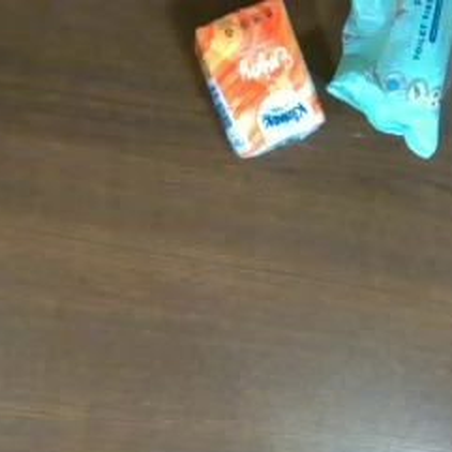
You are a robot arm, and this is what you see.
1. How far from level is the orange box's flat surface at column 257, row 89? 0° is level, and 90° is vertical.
11 deg
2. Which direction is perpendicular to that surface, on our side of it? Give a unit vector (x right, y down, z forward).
x=0.08, y=0.10, z=-0.99
